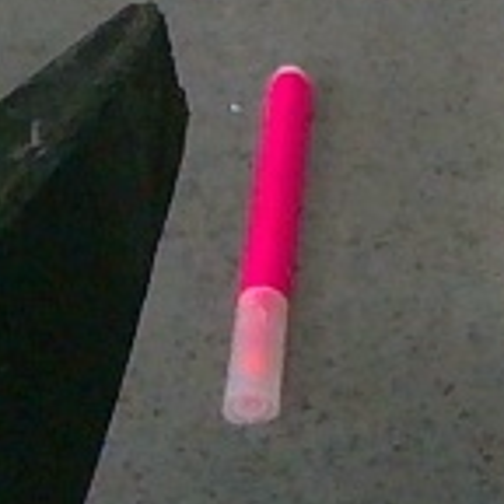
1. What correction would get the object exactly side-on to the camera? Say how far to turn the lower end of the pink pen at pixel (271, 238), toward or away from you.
Turn it away from me by 42°.
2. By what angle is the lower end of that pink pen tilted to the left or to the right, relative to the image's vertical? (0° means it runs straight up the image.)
To the left by 7°.
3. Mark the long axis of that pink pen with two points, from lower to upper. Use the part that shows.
(248, 422) and (292, 67)
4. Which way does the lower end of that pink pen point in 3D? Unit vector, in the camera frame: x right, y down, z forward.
[-0.08, 0.75, -0.65]
